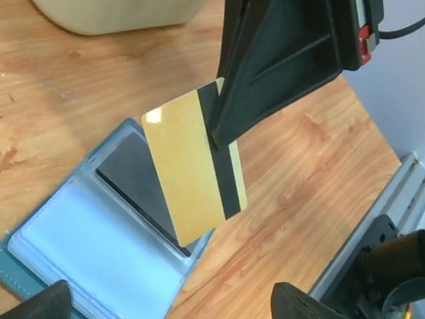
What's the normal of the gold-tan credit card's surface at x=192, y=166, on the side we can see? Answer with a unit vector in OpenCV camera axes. [0.58, 0.22, -0.78]
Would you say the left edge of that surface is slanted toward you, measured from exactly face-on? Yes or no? yes
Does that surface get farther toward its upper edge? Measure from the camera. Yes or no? no
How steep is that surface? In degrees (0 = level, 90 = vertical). 42 degrees
